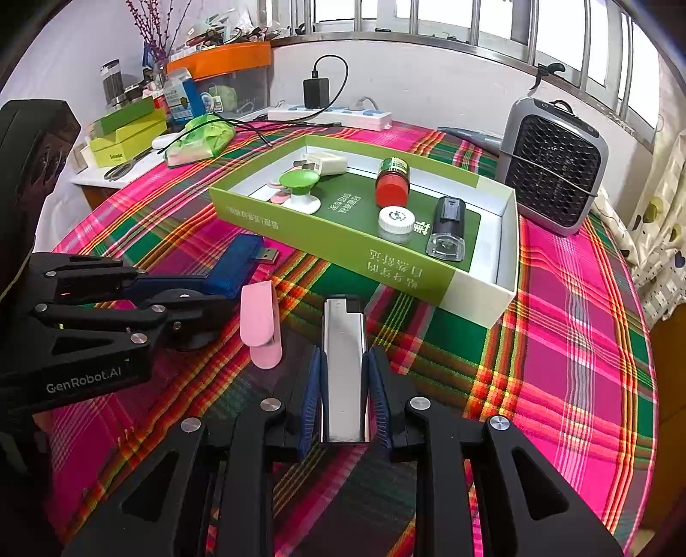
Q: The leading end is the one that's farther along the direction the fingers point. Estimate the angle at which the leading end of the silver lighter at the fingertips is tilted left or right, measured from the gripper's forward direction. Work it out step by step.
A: Ends: upper (x=342, y=294); lower (x=346, y=443)
Axis, lower to upper (right, down, forward): x=-0.02, y=-0.76, z=0.65
Fingers: x=-0.01, y=-0.22, z=0.97
Result: left by 1 degree
